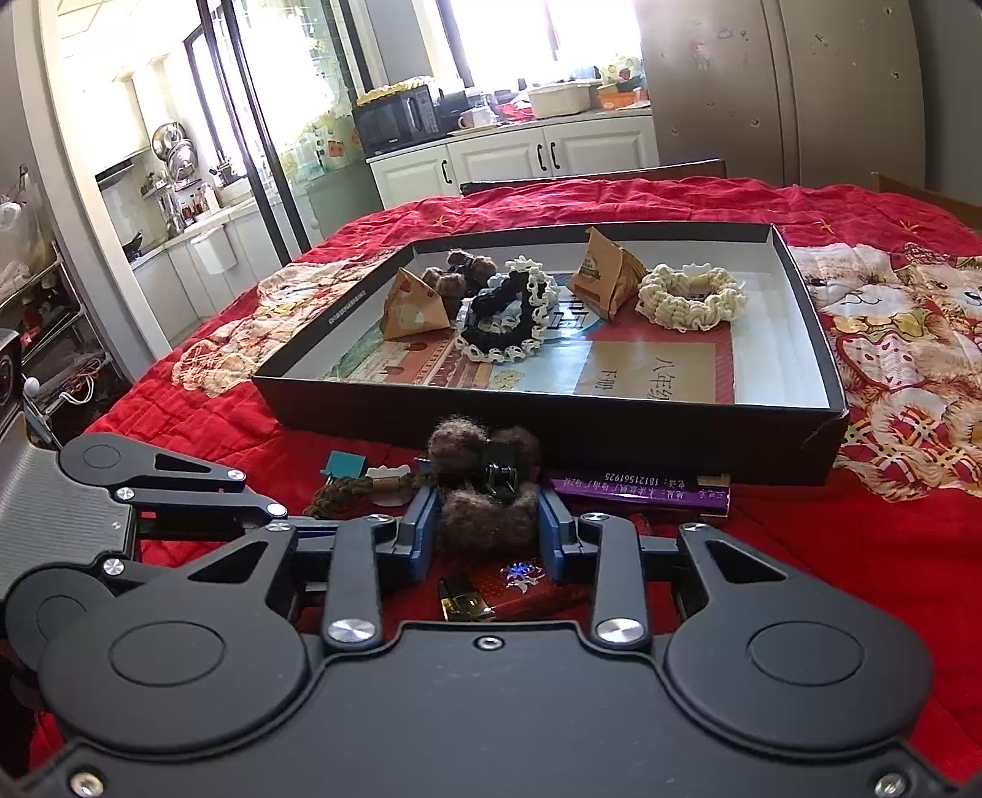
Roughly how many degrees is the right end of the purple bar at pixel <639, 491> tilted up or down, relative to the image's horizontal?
Down by 6 deg.
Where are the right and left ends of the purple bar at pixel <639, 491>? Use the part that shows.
<730, 499> and <549, 479>
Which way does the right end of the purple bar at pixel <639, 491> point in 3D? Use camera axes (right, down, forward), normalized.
(0.89, 0.07, -0.46)
